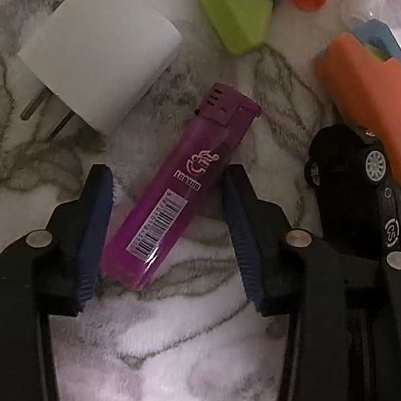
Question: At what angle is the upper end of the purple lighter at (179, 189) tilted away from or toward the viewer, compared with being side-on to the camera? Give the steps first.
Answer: Ends: upper (240, 91); lower (114, 282)
Axis, lower to upper (right, down, forward): x=0.54, y=-0.84, z=0.01
Result: Away from the viewer by 1°

